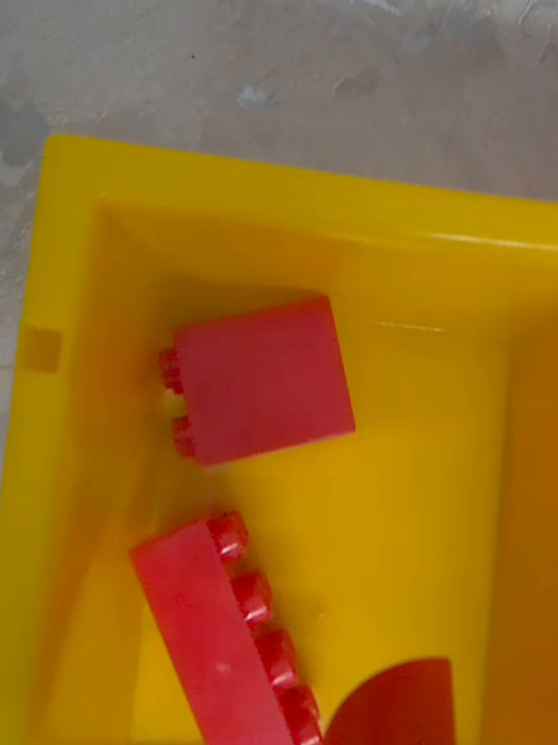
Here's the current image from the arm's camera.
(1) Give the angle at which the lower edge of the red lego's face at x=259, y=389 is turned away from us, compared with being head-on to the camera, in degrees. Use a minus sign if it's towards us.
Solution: -5
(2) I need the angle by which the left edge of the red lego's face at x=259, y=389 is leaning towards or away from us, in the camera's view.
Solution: 2° away from us
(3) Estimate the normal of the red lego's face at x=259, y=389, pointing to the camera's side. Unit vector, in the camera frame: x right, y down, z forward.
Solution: [-0.01, -0.10, -0.99]
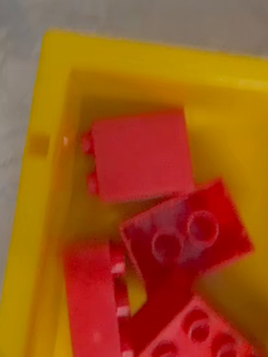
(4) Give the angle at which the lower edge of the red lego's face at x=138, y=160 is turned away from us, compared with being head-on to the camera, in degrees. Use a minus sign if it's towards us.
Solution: 0
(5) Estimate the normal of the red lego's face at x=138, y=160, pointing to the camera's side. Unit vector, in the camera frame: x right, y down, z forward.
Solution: [0.04, 0.03, -1.00]
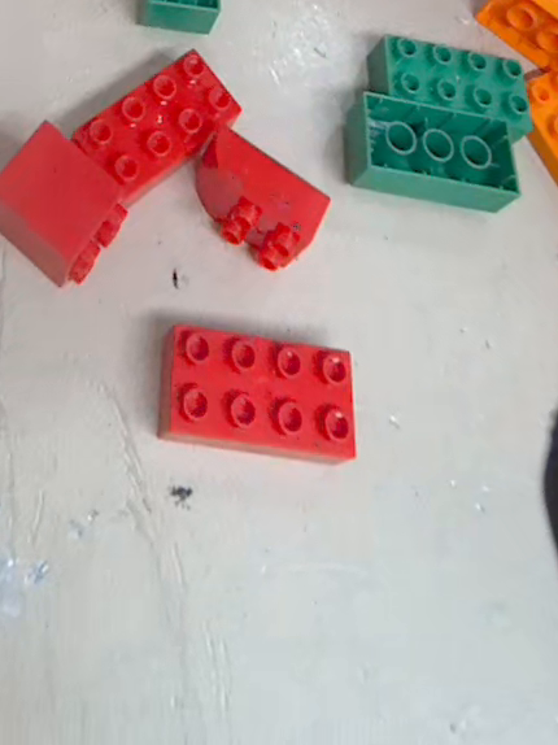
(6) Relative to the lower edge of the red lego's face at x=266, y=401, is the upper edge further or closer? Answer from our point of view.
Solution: Further
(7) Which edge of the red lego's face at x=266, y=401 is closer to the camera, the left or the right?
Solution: The left edge
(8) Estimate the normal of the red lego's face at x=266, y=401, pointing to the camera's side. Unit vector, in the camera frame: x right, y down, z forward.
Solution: [0.32, -0.21, -0.92]
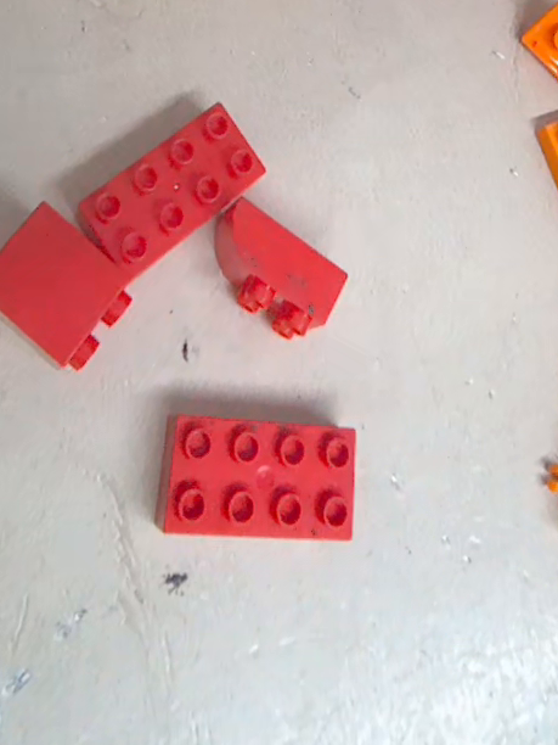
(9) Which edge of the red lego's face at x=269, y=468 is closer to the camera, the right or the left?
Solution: The left edge
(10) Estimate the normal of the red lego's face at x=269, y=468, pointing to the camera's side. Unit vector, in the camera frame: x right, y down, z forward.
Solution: [0.27, -0.05, -0.96]
